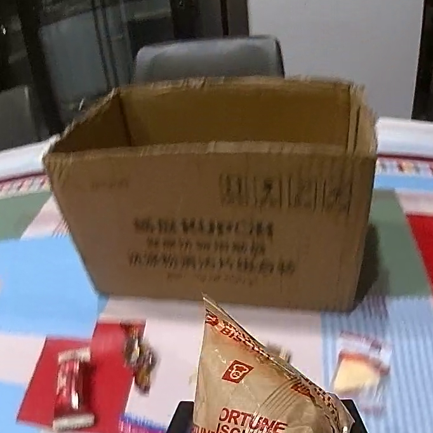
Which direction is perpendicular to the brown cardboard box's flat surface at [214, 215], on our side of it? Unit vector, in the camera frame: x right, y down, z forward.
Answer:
(-0.22, 0.61, -0.76)
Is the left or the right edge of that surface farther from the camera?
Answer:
left
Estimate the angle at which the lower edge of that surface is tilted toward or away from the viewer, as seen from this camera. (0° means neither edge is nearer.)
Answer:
away by 39 deg
